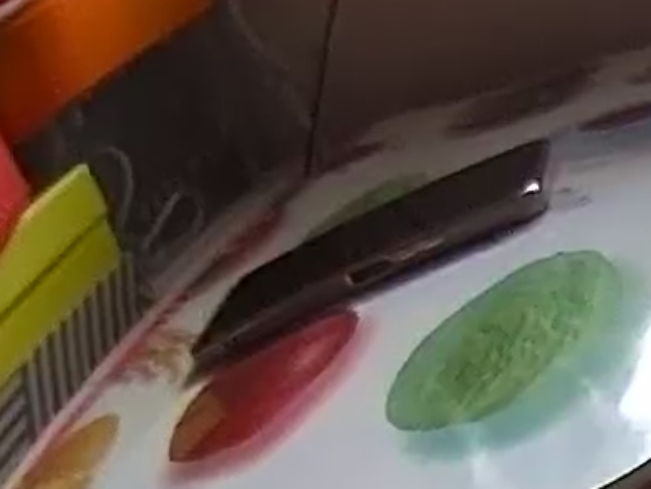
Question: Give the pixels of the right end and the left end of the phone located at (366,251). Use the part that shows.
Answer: (556,168) and (185,351)

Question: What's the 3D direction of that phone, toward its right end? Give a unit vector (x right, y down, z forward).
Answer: x=0.86, y=-0.39, z=-0.32

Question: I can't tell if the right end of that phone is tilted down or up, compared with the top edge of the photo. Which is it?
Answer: up

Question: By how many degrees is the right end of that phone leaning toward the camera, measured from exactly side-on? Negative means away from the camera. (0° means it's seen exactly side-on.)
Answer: 18

